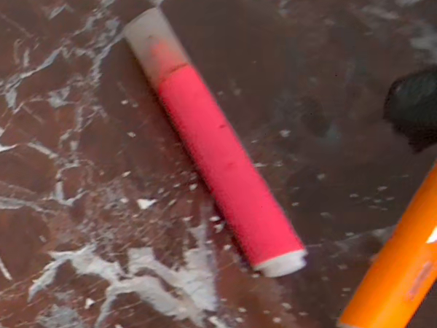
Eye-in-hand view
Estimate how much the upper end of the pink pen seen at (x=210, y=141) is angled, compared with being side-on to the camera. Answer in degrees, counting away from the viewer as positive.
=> 22
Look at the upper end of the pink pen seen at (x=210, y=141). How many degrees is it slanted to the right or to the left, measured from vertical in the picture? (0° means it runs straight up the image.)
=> Left by 30 deg
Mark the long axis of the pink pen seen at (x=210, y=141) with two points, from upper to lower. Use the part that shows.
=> (x=139, y=16) and (x=286, y=274)
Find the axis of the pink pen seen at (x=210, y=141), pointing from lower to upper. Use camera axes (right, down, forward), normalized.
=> [-0.42, -0.85, 0.32]
